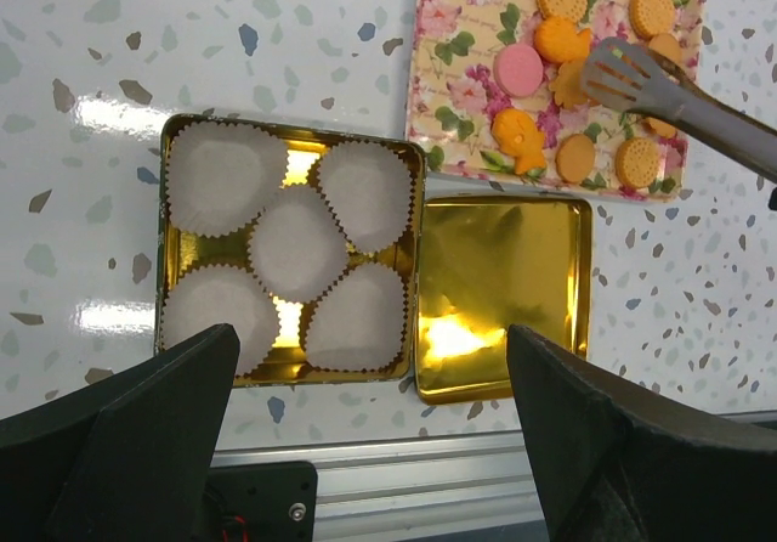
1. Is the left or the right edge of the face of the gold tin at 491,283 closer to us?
The left edge
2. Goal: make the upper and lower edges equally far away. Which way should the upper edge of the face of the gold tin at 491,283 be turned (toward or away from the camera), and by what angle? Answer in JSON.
{"turn": "away", "degrees": 10}
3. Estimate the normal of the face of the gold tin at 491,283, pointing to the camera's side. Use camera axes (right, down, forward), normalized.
x=0.33, y=0.12, z=-0.94
